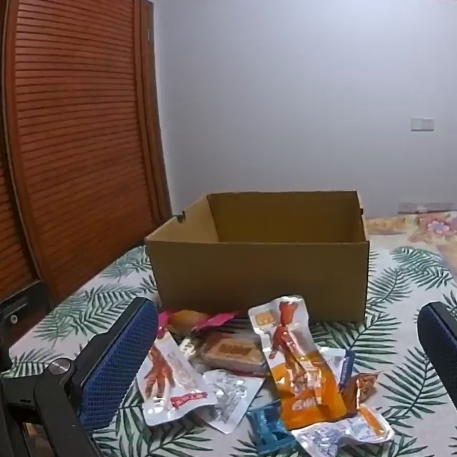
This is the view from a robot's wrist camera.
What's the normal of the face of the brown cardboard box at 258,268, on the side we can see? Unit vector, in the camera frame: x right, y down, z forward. x=-0.31, y=0.41, z=-0.86
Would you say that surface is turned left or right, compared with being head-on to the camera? left
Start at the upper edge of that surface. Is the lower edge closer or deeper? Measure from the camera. deeper
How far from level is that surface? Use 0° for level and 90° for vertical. 86°
